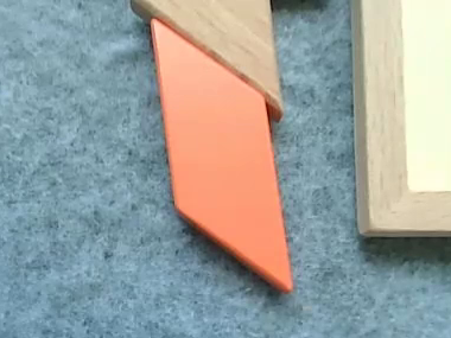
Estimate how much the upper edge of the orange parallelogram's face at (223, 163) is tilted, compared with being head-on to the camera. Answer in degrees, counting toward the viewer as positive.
-17
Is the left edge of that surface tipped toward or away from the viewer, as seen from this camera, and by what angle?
toward the viewer by 4 degrees
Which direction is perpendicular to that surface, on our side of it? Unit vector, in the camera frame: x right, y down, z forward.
(0.07, -0.28, -0.96)
